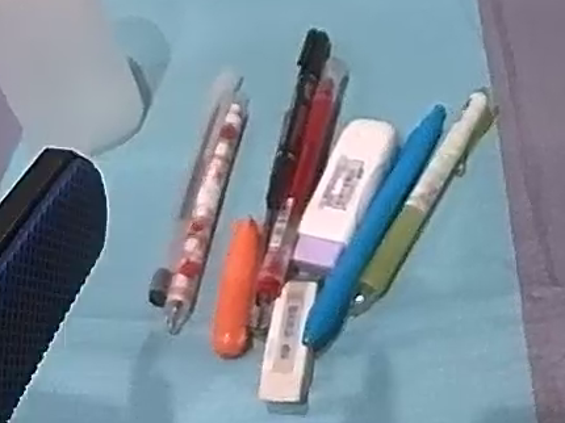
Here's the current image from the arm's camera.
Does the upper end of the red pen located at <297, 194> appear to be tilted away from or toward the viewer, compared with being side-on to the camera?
away from the viewer
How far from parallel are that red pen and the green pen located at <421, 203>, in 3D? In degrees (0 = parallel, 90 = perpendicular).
20 deg
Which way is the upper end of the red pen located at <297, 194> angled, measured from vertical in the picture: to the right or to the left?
to the right
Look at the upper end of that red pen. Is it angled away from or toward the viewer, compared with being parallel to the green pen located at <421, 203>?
away from the viewer
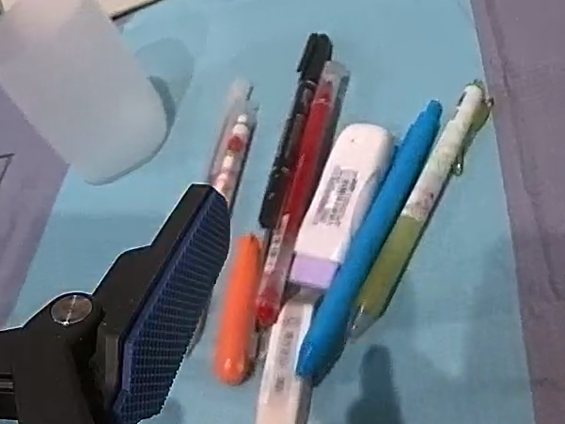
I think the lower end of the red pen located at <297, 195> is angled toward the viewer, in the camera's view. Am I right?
yep
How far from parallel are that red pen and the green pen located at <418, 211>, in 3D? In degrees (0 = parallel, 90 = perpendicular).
19 deg
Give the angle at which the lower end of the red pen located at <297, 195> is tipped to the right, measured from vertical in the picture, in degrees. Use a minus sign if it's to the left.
-16
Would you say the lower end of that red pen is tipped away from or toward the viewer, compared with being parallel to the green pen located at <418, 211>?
toward the viewer
